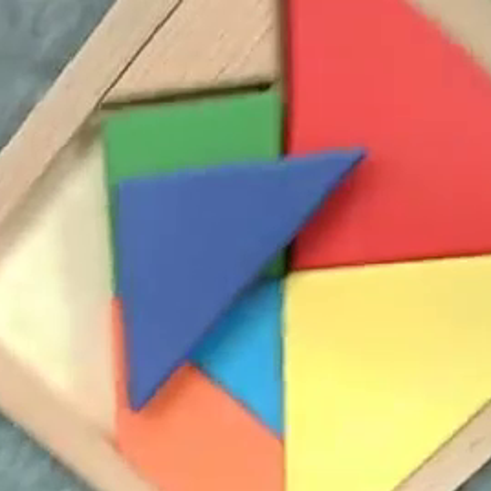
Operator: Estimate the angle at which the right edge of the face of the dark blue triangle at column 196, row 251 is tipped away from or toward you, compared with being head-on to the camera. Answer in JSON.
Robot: {"direction": "away", "degrees": 4}
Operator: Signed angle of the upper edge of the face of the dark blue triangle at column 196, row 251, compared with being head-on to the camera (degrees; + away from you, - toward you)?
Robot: 0
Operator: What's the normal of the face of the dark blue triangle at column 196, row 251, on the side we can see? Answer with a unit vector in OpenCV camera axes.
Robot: x=0.11, y=0.00, z=-0.99
